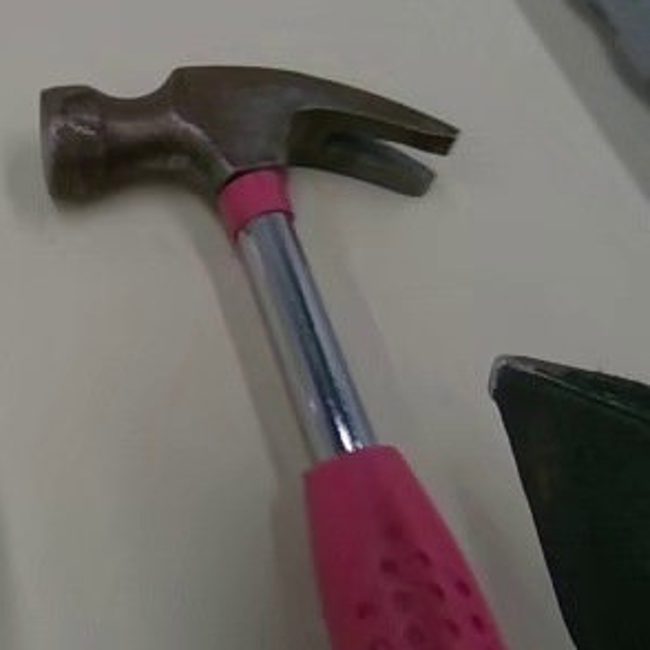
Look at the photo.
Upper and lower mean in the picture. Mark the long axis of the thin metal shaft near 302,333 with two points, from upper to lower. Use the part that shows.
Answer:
260,216 and 344,453
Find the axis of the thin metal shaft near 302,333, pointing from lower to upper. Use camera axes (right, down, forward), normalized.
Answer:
x=-0.31, y=-0.88, z=0.36
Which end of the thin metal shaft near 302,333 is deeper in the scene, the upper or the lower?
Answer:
the upper end
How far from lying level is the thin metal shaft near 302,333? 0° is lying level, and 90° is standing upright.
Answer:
2°
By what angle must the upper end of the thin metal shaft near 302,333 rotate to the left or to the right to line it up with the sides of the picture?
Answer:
turn it 19° to the right
